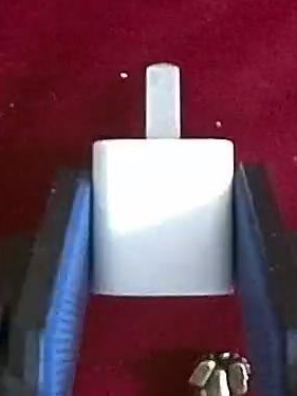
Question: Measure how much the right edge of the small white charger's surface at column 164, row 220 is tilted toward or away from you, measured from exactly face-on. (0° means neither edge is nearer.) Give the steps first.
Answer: Normal (right, down, forward): [-0.02, 0.06, -1.00]
Result: 0°.

